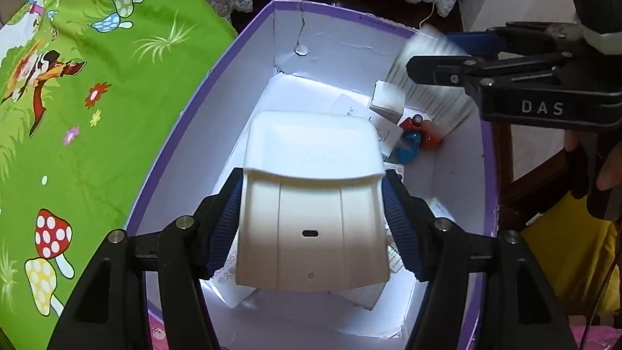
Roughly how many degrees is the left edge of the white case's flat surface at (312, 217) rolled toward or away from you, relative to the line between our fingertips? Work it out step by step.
Normal (right, down, forward): x=0.10, y=-0.20, z=-0.97
Line between the fingertips: x=1.00, y=0.00, z=0.01
Result: 5° toward
